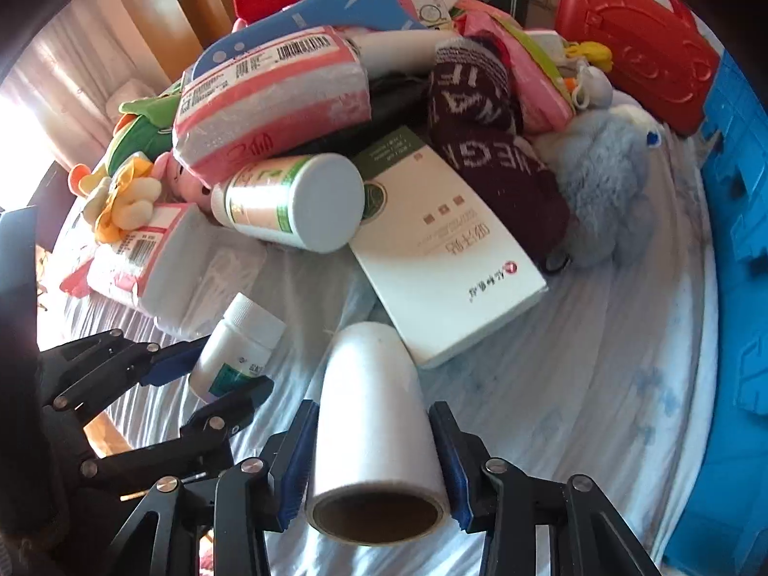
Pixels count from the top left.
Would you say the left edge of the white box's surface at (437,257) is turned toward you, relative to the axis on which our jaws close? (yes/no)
No
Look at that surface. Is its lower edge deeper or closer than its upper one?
Closer
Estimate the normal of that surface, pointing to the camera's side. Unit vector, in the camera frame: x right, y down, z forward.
x=-0.33, y=-0.27, z=-0.91
